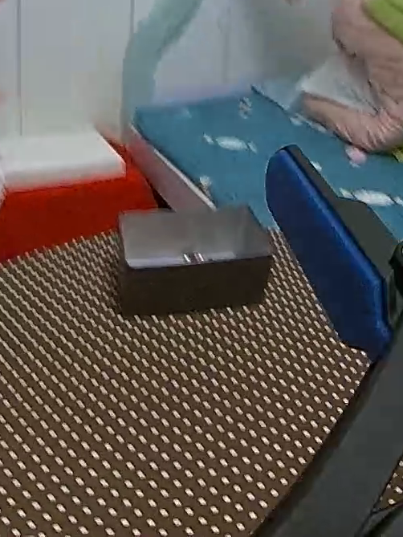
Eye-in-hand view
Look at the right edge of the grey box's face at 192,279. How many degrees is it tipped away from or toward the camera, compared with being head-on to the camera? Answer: 15 deg away from the camera
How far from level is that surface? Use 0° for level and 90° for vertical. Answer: 90 deg
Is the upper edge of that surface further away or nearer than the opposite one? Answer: Nearer
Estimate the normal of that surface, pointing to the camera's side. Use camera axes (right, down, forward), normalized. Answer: [0.22, 0.61, -0.76]
